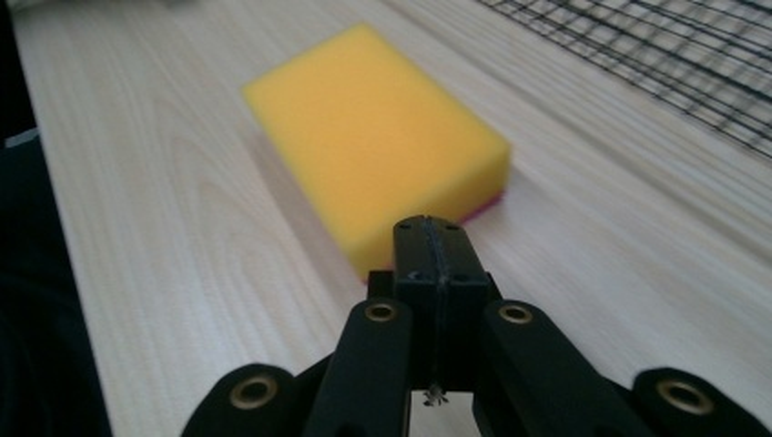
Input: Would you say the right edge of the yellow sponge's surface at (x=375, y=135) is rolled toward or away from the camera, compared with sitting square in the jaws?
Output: Toward the camera
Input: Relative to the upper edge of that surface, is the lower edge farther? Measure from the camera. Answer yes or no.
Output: No
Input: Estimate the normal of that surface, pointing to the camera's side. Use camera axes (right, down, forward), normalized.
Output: x=-0.18, y=-0.48, z=-0.86
